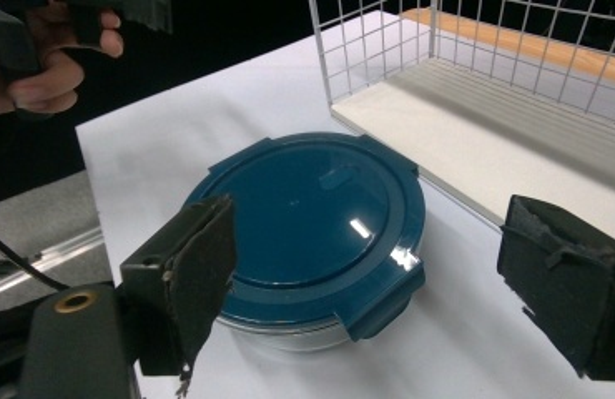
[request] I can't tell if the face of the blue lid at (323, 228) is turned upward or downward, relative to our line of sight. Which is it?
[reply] Upward.
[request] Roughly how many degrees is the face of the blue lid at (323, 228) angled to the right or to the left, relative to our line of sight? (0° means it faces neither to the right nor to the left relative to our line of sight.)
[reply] To the left by 12°.
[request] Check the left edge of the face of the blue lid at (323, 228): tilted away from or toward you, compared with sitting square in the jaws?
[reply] Away from me.
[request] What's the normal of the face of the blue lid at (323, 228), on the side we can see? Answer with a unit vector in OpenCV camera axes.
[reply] (-0.20, -0.69, -0.70)
